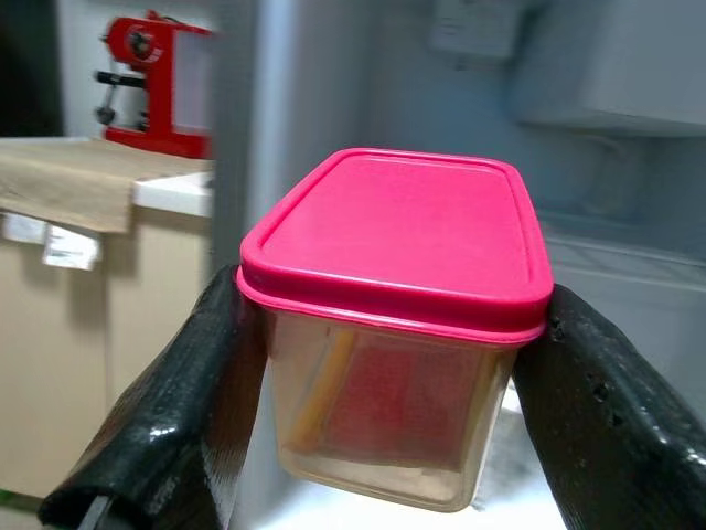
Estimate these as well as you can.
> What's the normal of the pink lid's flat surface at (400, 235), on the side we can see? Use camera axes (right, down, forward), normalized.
(0.02, -0.89, -0.46)
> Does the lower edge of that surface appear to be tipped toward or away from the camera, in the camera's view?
toward
